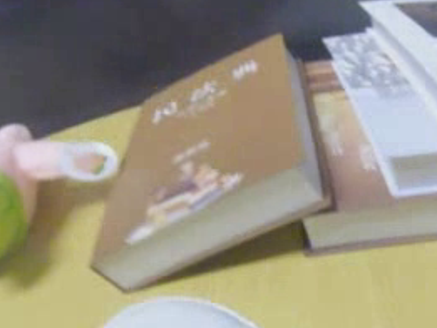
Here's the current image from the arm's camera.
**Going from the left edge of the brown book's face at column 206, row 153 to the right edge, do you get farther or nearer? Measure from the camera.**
nearer

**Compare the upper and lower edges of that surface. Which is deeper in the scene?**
upper

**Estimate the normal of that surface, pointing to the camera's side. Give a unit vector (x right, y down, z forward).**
x=-0.57, y=-0.69, z=-0.45

